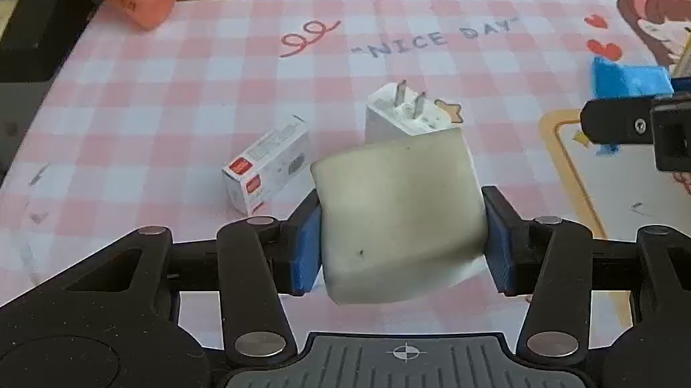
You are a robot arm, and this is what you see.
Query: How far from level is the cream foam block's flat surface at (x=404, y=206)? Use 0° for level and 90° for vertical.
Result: 19°
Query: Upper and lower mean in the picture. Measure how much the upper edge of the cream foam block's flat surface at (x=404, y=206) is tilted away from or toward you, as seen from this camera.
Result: away by 18°
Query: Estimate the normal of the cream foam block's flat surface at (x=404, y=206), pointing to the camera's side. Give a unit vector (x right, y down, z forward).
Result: (-0.12, -0.33, -0.94)
